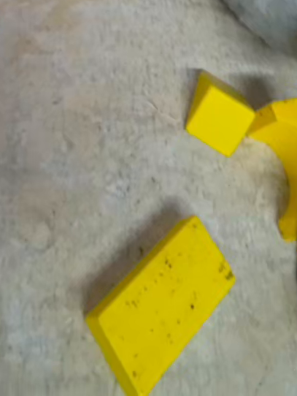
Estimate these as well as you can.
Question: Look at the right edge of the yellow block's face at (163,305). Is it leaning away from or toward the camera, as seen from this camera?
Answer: away

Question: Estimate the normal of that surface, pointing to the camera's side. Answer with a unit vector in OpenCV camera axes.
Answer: x=0.44, y=-0.16, z=-0.88

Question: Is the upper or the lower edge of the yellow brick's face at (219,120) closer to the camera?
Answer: upper

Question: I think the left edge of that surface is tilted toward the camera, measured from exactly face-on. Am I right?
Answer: yep

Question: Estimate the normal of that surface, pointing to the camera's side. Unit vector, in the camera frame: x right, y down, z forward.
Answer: x=0.14, y=0.47, z=-0.87

